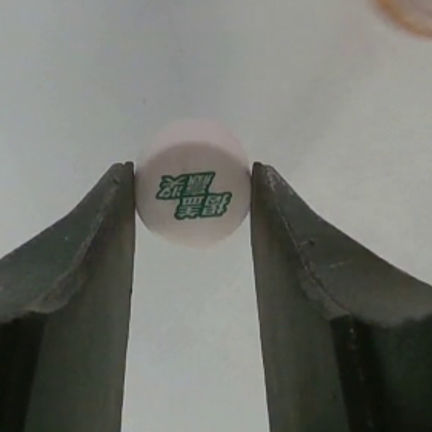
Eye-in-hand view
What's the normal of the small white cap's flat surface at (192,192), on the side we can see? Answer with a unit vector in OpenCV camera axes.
x=0.12, y=0.50, z=-0.86
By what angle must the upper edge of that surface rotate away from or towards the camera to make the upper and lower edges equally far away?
turn it away from the camera by 28°
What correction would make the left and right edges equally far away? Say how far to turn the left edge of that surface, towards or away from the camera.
turn it away from the camera by 6°
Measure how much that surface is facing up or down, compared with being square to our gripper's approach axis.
up by 31°
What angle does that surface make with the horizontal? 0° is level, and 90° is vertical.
19°
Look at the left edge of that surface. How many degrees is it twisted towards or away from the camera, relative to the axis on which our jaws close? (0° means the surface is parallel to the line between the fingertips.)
towards the camera by 6°
